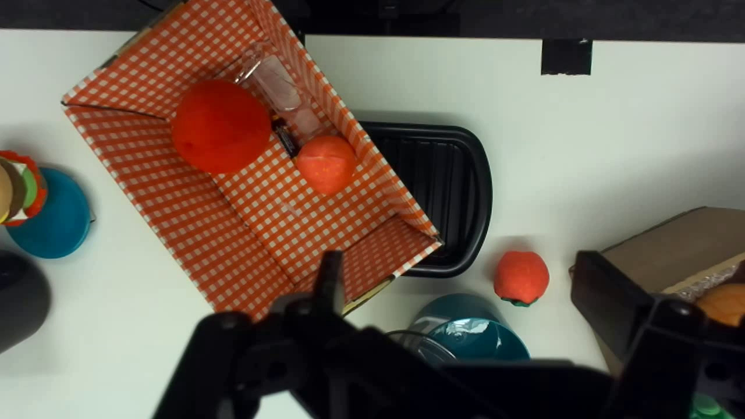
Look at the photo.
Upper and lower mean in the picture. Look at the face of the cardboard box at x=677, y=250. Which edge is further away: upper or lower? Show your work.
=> Normal (right, down, forward): (-0.42, -0.90, -0.13)
Result: upper
